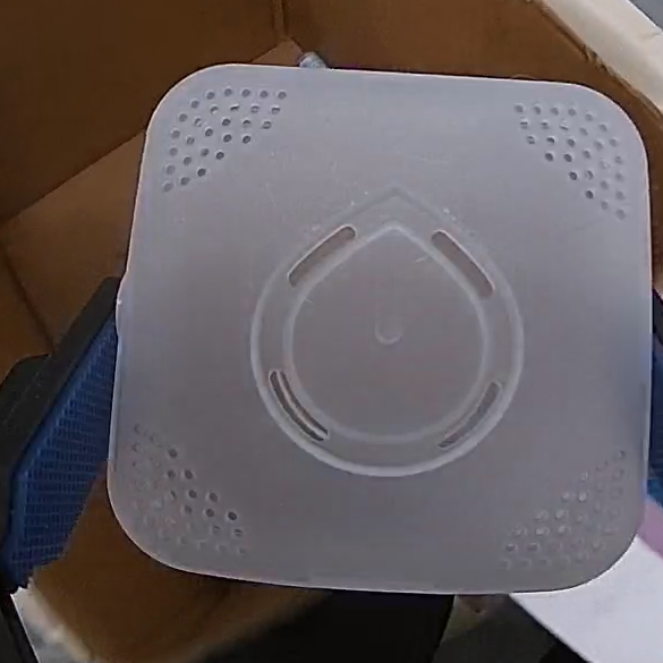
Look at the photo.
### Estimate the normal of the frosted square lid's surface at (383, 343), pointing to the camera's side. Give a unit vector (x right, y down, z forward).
x=-0.06, y=0.02, z=-1.00

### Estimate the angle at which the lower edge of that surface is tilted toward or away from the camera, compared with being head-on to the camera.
2 deg away

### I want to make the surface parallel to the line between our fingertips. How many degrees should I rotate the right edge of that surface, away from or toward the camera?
0 deg

